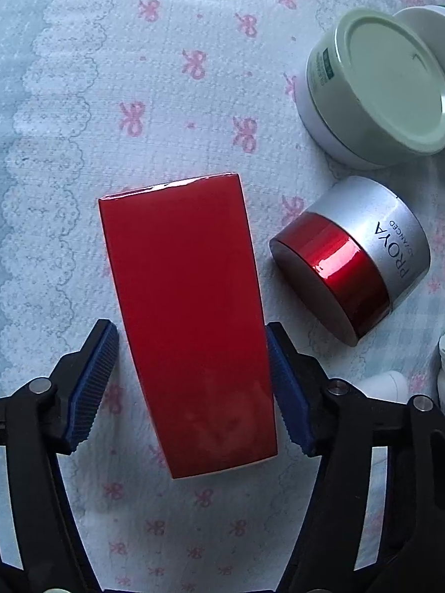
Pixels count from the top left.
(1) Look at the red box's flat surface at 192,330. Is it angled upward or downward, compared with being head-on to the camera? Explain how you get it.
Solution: Normal (right, down, forward): [0.16, 0.20, -0.97]
Result: down
